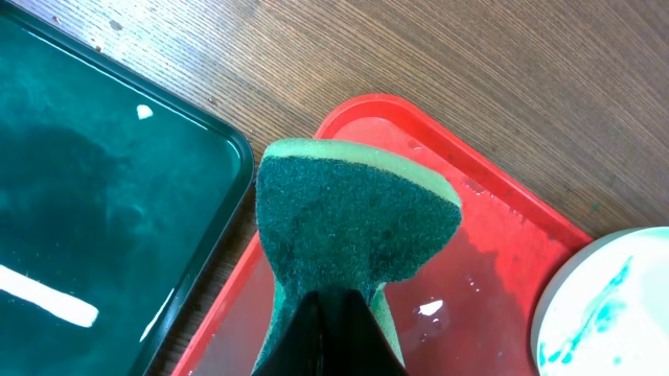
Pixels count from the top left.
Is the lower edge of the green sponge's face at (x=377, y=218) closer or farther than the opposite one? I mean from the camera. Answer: Farther
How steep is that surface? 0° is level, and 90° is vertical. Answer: 14 degrees
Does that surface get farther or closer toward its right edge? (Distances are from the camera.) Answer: Farther
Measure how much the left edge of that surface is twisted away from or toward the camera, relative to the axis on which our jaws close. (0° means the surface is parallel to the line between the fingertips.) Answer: Toward by 12 degrees
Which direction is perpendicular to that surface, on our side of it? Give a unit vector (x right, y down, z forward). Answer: x=0.20, y=0.33, z=-0.92
